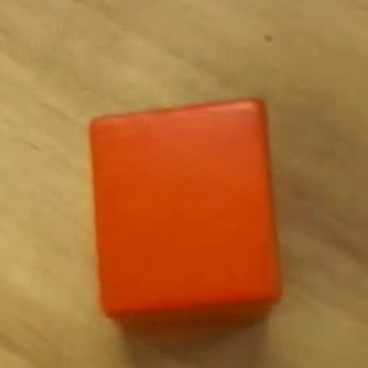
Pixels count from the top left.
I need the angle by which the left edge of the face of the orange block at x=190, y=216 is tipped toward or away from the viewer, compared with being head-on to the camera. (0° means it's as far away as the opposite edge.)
away by 2°

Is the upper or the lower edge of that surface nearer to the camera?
lower

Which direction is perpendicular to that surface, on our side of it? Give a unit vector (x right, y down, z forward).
[-0.05, -0.23, -0.97]

